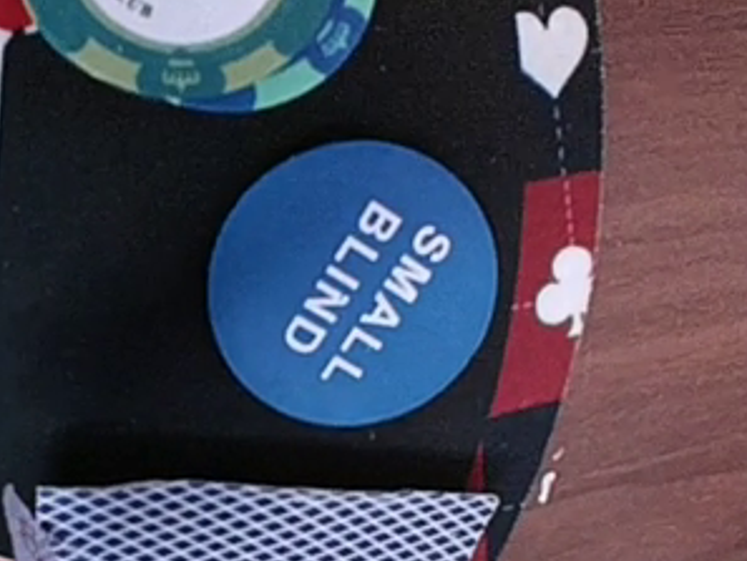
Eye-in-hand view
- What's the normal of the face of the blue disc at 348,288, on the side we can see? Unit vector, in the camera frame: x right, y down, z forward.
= (0.28, 0.30, -0.91)
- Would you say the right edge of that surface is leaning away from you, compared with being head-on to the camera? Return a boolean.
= True
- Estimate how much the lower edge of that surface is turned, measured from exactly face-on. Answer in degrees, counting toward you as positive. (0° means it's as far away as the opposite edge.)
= -19
